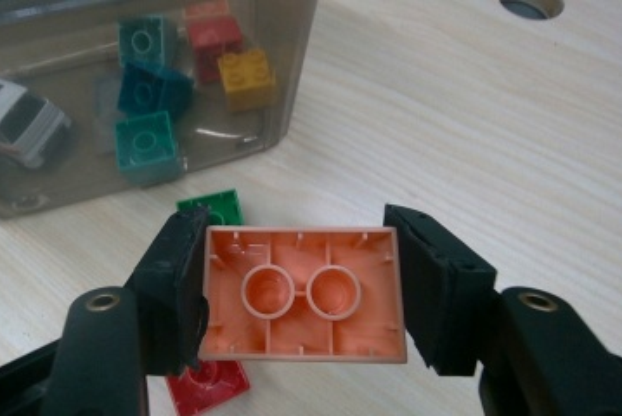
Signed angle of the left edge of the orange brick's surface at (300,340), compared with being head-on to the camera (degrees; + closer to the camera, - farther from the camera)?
0
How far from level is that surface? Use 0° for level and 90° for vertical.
9°
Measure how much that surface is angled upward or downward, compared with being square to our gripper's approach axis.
Up by 36°
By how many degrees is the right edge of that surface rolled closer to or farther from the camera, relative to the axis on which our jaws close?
Closer by 6°
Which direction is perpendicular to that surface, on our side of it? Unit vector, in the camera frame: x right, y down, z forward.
x=0.02, y=-0.32, z=-0.95
